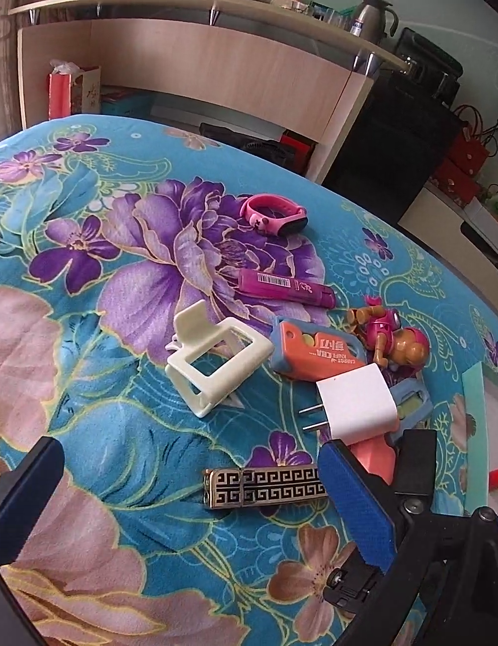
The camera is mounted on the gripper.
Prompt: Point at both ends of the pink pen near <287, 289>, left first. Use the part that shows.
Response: <238, 280> and <336, 299>

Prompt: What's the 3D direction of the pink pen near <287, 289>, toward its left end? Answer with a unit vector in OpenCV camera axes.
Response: x=-0.95, y=-0.12, z=-0.29

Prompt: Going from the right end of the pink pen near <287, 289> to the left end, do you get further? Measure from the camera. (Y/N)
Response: N

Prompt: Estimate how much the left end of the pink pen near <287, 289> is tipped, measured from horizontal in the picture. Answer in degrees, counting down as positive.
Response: -11

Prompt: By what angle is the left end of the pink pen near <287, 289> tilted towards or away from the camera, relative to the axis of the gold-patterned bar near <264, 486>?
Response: away from the camera by 4 deg

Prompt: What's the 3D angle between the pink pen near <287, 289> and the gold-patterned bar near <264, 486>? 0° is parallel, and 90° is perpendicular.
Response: 4 deg

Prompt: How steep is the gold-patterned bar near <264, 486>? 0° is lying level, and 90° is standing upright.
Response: 0 deg

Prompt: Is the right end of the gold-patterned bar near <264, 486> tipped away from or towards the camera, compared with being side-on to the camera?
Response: away from the camera

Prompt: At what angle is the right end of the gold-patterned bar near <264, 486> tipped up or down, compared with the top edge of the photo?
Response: up by 4 deg

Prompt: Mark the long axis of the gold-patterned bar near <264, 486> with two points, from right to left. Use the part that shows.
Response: <325, 480> and <203, 489>

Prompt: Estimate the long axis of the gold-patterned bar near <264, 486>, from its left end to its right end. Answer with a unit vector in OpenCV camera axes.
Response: x=0.93, y=0.11, z=0.35

